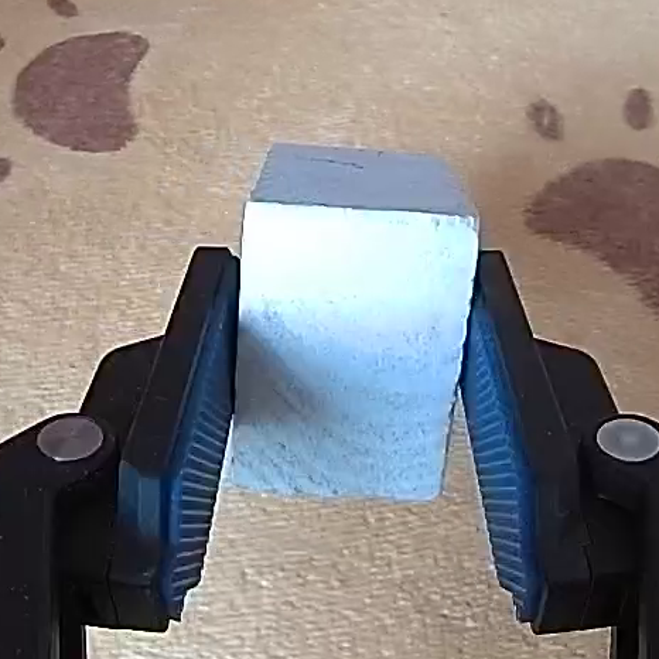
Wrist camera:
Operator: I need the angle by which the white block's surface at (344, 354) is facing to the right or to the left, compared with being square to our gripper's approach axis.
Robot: To the left by 1 degree
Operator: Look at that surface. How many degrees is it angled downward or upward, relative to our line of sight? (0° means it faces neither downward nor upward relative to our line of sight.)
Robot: Downward by 25 degrees
